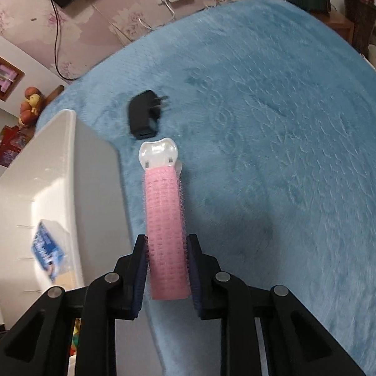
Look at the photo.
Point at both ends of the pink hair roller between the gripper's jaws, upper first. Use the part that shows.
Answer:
[159, 138] and [169, 300]
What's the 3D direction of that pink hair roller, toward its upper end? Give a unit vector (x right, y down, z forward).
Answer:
x=-0.12, y=-0.86, z=0.50
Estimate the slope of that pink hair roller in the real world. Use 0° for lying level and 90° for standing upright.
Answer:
12 deg
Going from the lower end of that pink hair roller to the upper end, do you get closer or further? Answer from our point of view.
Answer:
further
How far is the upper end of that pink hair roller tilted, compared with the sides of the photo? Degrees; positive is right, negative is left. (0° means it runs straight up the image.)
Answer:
-4
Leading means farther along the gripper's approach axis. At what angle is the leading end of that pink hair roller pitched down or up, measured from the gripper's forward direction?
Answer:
45 deg up
